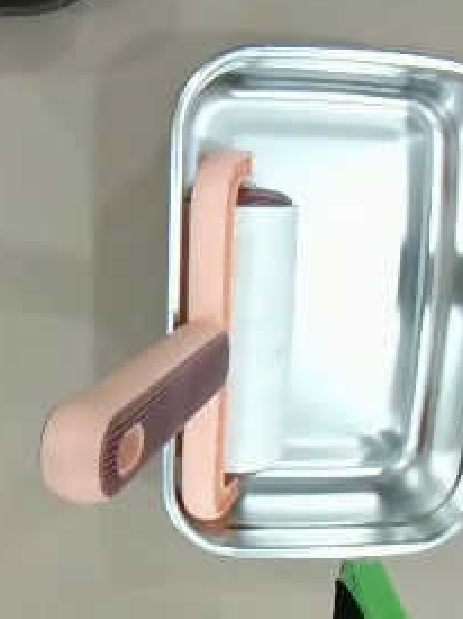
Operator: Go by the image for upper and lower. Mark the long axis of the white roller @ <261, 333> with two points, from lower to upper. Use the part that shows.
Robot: <254, 475> and <266, 192>
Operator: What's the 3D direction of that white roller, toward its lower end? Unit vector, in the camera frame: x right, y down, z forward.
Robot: x=-0.03, y=0.99, z=0.16
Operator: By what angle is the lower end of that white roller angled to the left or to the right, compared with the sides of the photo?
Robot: left by 2°
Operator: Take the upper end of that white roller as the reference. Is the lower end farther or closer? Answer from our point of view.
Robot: farther
